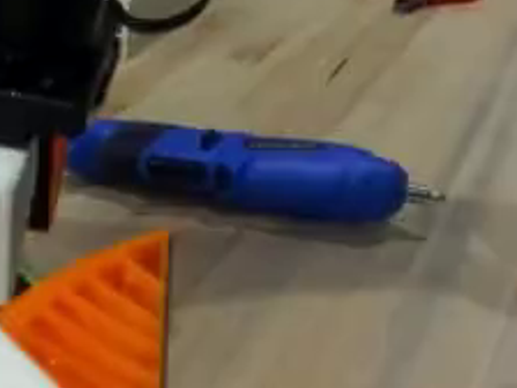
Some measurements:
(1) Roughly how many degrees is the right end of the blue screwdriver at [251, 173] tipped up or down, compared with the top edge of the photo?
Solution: 9 degrees down
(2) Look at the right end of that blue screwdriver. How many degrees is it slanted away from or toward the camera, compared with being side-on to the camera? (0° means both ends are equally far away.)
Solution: 4 degrees toward
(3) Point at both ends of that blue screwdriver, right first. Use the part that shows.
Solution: [443, 203] and [69, 144]
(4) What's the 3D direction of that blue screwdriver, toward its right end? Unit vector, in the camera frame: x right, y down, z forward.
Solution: [0.98, 0.16, -0.06]
